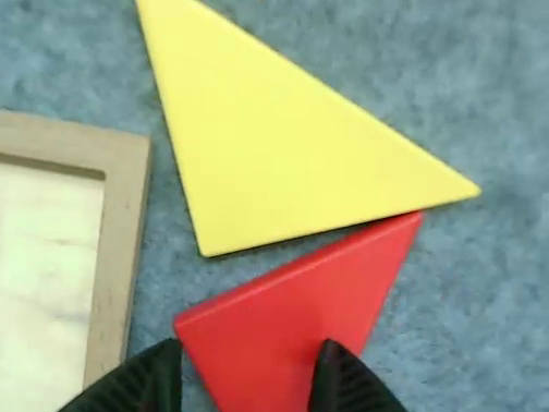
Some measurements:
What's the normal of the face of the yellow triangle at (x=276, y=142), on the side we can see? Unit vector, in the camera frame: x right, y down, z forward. (0.09, 0.15, -0.98)
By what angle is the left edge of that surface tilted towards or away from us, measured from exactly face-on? towards by 5 degrees
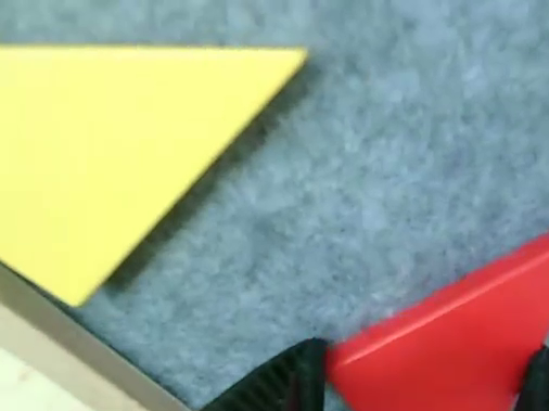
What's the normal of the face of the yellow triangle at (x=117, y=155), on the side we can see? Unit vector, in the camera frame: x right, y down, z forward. (-0.09, 0.35, -0.93)
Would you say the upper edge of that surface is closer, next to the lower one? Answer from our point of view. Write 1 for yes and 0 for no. 1
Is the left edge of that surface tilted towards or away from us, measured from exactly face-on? away
